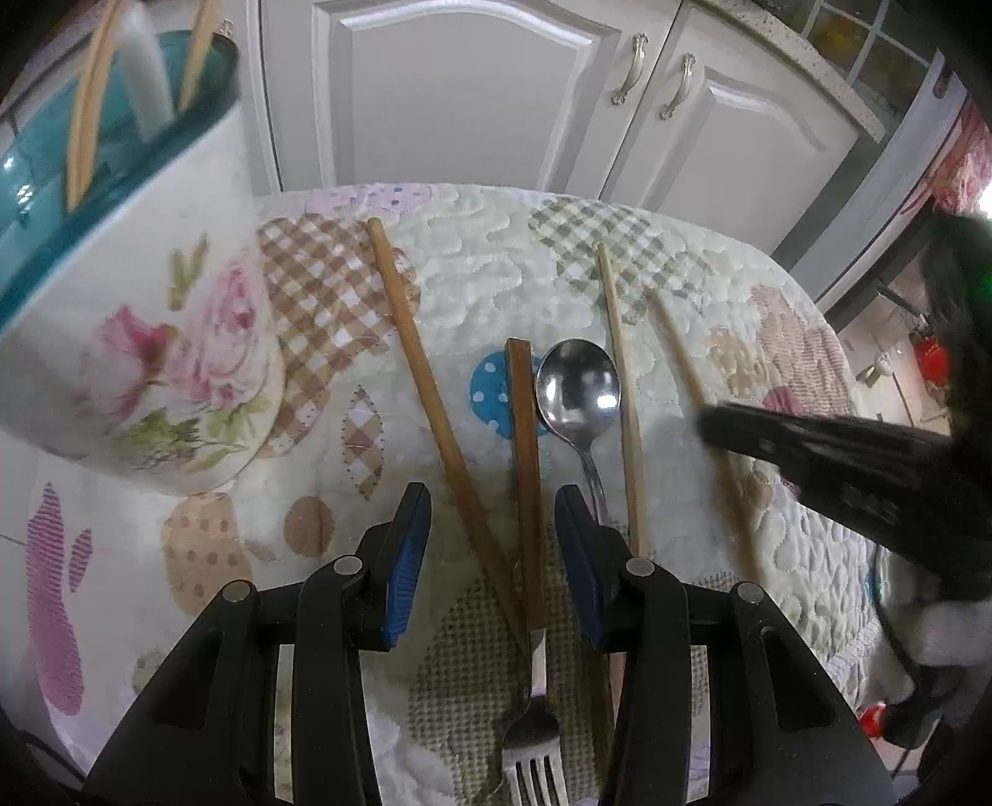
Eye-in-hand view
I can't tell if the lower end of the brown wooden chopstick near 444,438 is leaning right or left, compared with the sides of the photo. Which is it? right
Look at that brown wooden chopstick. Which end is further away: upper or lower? the upper end
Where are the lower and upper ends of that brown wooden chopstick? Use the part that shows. 530,652 and 372,218
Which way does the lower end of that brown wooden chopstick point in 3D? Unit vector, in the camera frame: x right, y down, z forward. (0.37, 0.86, -0.36)
